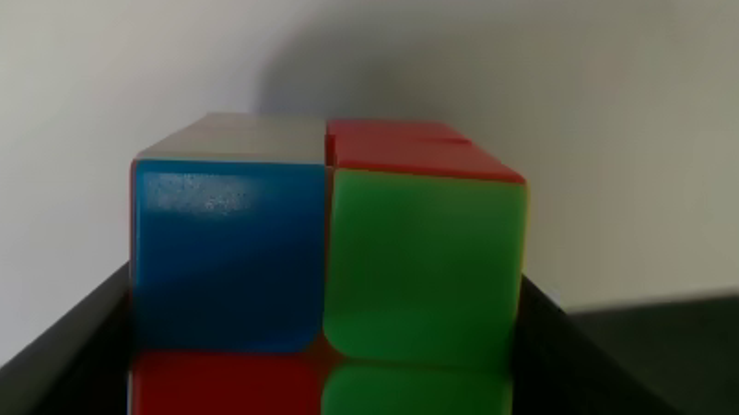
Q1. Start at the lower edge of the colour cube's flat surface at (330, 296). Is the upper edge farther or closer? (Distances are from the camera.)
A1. closer

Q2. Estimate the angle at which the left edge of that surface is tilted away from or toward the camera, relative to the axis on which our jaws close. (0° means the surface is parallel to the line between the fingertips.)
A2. 0°

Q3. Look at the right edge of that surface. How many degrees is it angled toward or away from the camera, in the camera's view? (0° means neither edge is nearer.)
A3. 0°

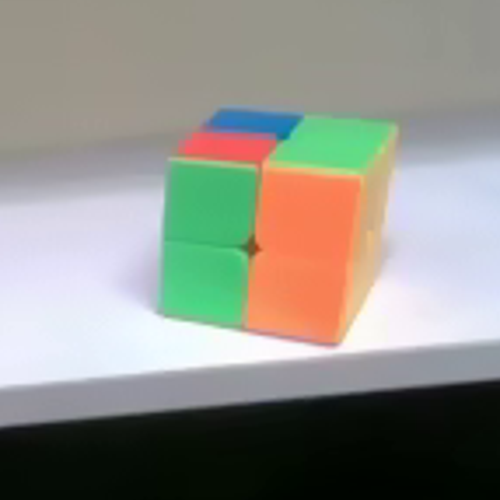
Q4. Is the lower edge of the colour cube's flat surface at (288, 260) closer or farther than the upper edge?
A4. farther

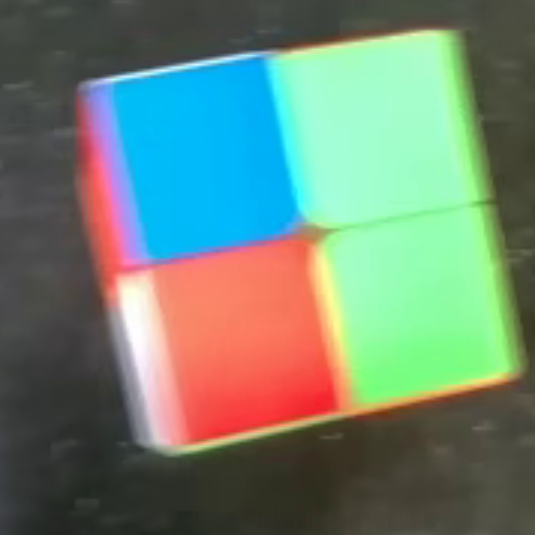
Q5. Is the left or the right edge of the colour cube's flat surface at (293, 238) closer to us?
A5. left

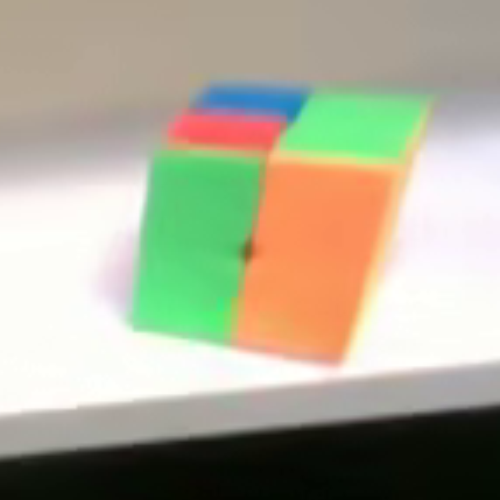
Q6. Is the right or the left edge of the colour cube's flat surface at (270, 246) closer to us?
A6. right

